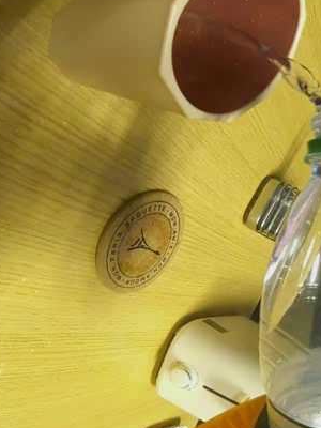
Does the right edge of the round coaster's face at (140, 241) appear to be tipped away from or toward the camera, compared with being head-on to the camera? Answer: away from the camera
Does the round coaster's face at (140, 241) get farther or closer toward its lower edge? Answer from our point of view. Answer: farther
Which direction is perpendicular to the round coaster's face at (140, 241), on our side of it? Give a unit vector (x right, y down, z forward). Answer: x=0.67, y=0.27, z=-0.69
